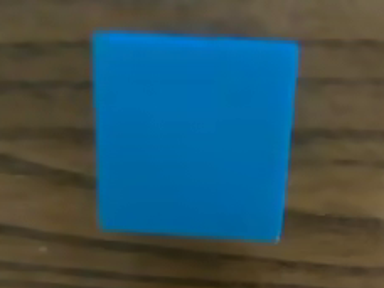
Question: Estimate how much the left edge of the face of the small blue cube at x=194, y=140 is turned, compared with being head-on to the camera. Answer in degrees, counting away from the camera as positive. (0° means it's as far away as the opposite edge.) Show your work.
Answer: Normal (right, down, forward): x=-0.10, y=0.12, z=-0.99
Result: 5

